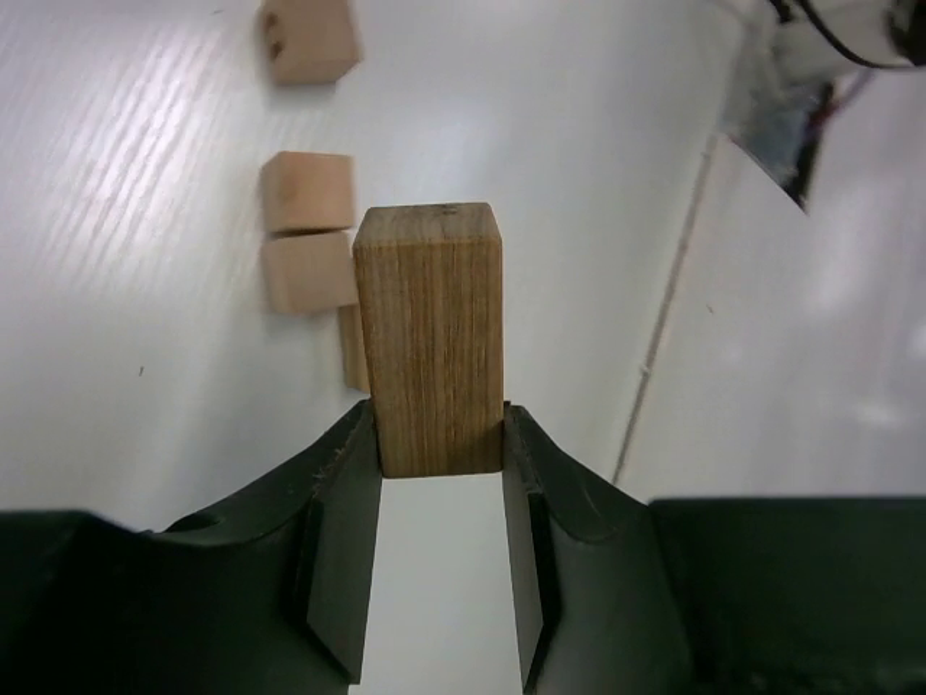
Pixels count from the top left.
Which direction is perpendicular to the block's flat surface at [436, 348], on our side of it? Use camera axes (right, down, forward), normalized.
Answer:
x=0.04, y=0.46, z=-0.89
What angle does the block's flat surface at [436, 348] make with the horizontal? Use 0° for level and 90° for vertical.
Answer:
37°
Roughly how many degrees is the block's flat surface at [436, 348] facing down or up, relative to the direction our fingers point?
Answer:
Up by 22°
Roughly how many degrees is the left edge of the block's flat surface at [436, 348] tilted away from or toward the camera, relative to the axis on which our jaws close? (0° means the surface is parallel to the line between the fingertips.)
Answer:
Toward by 2°
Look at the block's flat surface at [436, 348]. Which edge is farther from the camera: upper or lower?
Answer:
Lower
